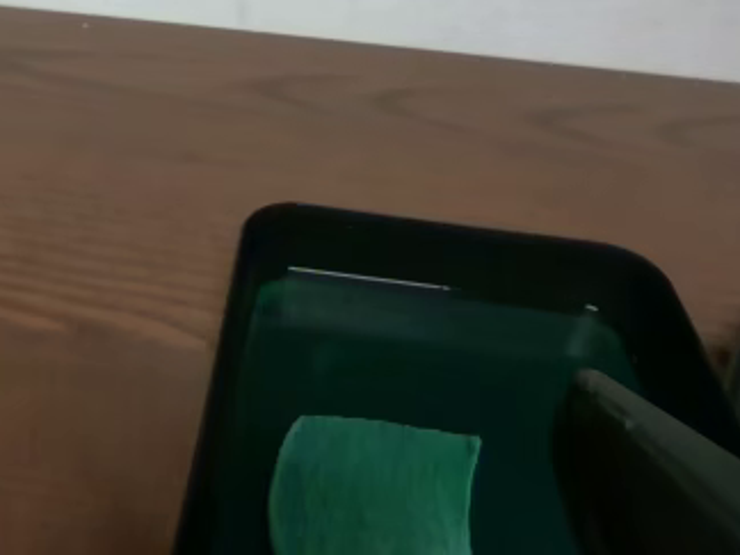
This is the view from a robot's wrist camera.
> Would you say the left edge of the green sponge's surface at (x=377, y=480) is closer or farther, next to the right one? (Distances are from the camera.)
Closer.
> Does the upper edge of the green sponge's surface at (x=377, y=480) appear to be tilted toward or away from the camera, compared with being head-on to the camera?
Away.
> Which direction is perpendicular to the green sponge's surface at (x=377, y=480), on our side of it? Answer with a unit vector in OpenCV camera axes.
(0.15, -0.68, -0.71)
